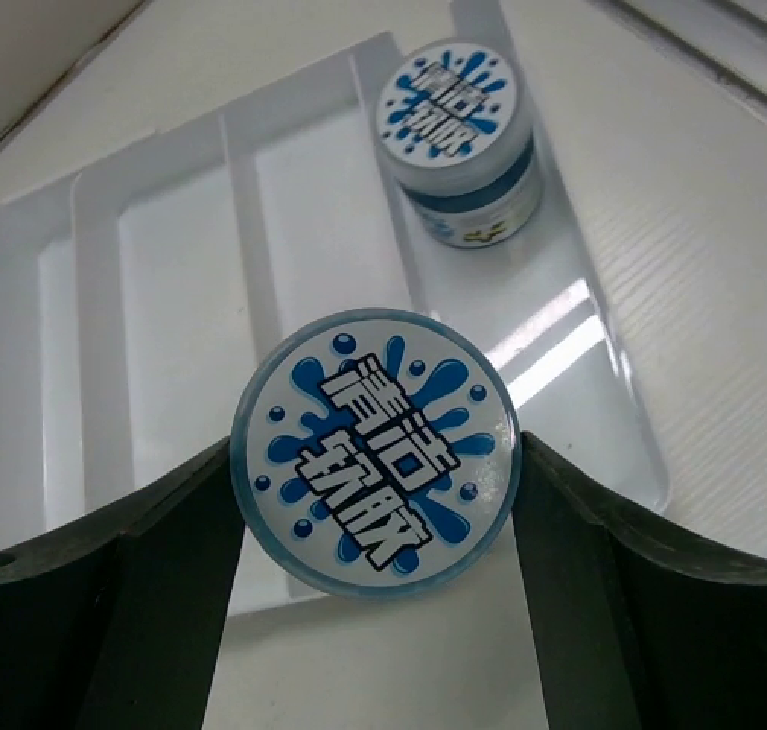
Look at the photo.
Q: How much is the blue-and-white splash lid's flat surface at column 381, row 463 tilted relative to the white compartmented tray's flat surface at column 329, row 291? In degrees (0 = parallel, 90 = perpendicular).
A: 22°
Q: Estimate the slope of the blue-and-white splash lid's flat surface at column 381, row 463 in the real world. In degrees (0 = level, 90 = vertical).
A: 22°
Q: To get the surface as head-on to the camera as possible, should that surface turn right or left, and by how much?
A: 0°
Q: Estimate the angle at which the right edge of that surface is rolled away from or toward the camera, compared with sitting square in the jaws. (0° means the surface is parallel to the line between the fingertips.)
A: 3° away
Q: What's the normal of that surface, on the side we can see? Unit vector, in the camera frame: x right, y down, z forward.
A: x=0.01, y=-0.13, z=-0.99
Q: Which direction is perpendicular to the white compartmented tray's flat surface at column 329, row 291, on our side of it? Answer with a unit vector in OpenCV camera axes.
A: x=-0.34, y=-0.26, z=-0.90
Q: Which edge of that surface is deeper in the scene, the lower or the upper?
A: upper
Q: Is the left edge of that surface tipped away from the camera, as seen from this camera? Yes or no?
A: yes
